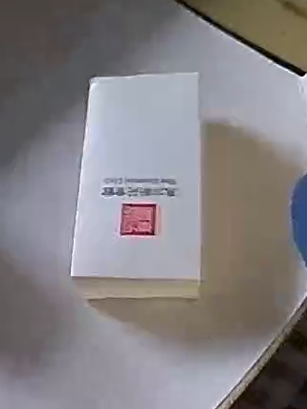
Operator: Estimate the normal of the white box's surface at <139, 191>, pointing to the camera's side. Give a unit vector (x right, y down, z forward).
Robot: (-0.01, -0.36, -0.93)
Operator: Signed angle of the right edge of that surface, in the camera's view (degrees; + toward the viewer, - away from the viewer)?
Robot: 2
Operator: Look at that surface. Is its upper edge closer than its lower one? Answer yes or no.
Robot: no
